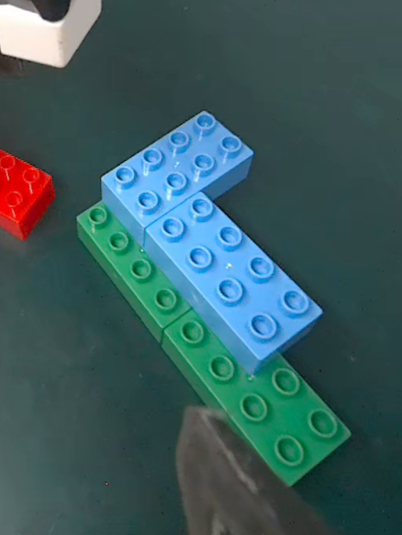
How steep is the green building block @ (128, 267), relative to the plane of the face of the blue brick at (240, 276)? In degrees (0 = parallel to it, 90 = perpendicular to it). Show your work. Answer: Ends: upper (84, 211); lower (177, 328)
Axis, lower to upper (right, down, forward): [-0.64, -0.73, 0.25]
Other normal: [0.18, -0.42, -0.89]
Result: 2 degrees
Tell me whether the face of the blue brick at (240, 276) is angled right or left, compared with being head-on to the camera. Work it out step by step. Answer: Normal (right, down, forward): [0.18, -0.42, -0.89]
Result: Right
